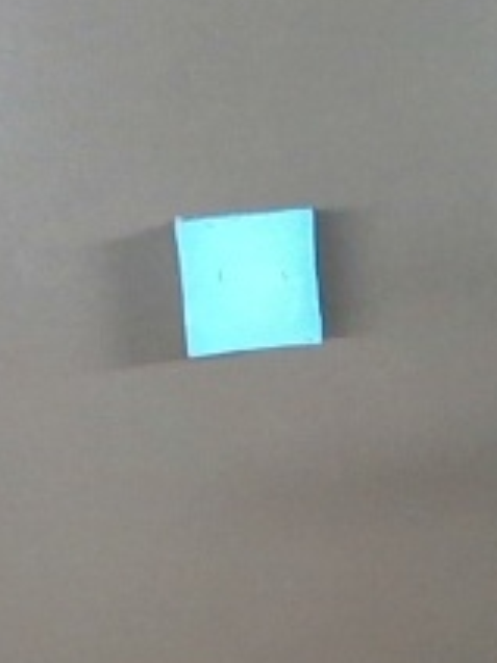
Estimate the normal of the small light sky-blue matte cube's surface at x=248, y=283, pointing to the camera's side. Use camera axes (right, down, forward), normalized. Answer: x=0.05, y=0.11, z=-0.99
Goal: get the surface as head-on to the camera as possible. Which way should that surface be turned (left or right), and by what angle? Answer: Turn it 3° left
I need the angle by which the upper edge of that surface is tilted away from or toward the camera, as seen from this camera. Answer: 4° toward the camera
